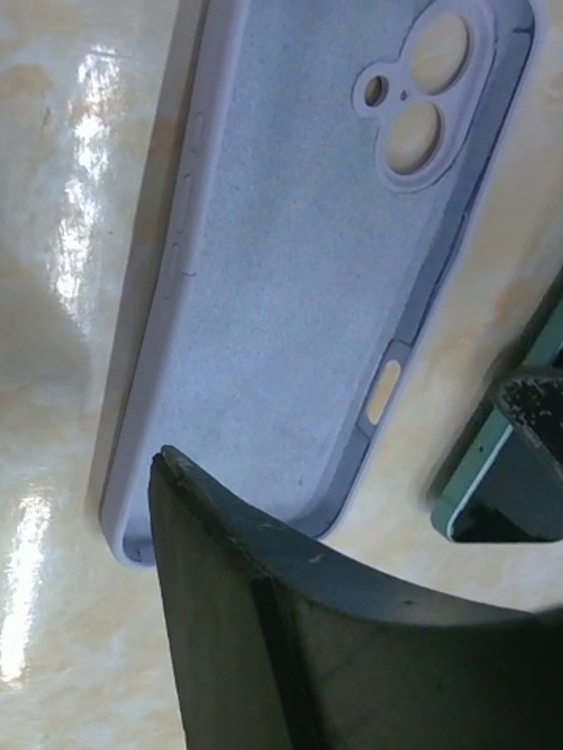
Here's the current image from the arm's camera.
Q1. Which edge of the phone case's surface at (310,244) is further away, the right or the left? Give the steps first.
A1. Normal (right, down, forward): (0.57, 0.46, -0.68)
Result: The right edge.

